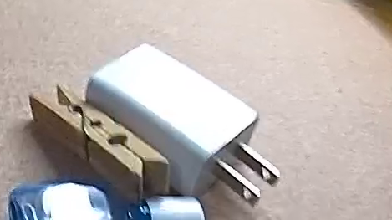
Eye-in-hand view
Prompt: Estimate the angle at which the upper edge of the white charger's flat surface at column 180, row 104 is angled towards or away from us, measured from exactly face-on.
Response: 48° away.

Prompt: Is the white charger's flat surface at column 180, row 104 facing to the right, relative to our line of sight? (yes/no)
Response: Yes.

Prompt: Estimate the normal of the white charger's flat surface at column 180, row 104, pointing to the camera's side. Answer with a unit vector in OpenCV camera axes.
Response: [0.22, -0.72, -0.66]

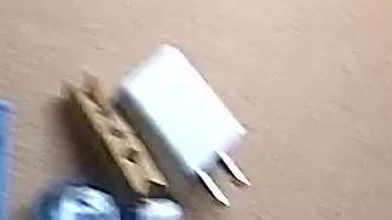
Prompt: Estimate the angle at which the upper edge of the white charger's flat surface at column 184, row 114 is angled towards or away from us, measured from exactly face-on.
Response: 26° away.

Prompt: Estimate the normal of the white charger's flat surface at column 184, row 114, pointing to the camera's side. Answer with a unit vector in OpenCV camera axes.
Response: [0.37, -0.42, -0.83]

